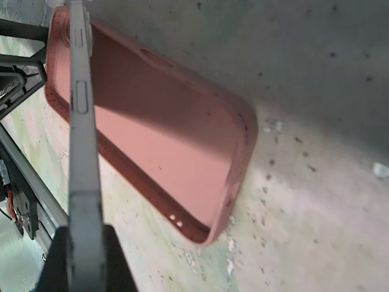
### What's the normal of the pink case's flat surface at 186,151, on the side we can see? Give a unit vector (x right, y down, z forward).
(-0.59, 0.38, -0.71)

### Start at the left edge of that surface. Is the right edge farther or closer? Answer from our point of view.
Closer.

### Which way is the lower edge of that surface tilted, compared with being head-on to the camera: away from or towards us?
Away.

